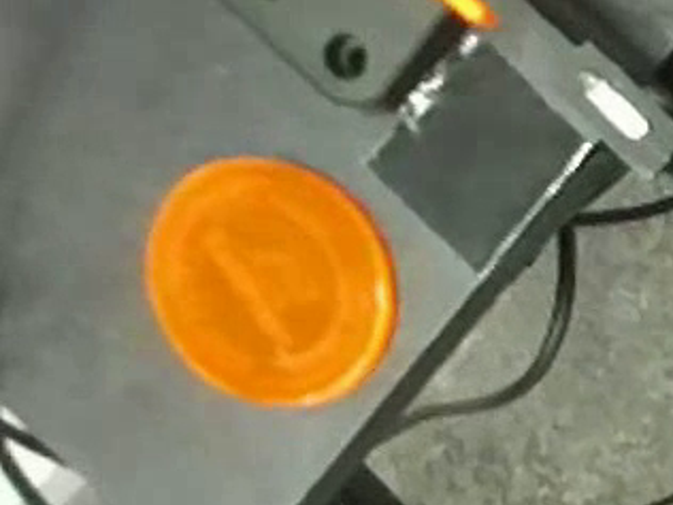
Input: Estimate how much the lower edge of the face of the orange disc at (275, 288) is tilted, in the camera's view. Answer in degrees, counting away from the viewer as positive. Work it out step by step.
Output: Normal (right, down, forward): [-0.55, -0.06, -0.83]
Result: -3
